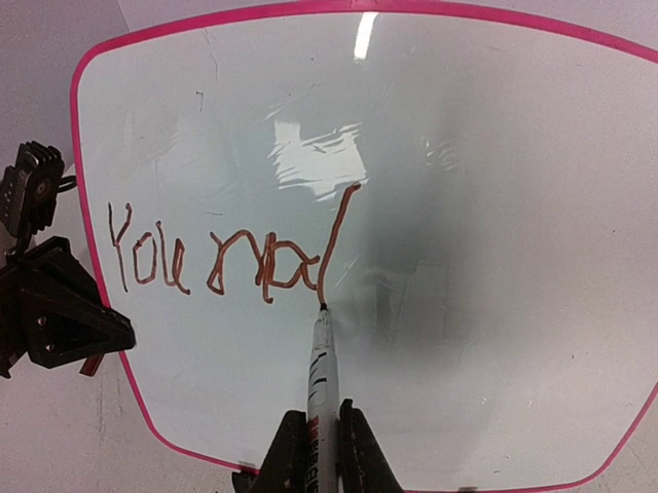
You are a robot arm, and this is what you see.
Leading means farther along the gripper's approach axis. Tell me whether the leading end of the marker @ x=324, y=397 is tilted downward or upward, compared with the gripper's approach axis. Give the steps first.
Ends: upper x=323, y=303; lower x=324, y=492
Axis, lower to upper (right, down, forward): [-0.02, -0.18, 0.98]
Fingers: [-0.02, -0.44, 0.90]
Result: Downward
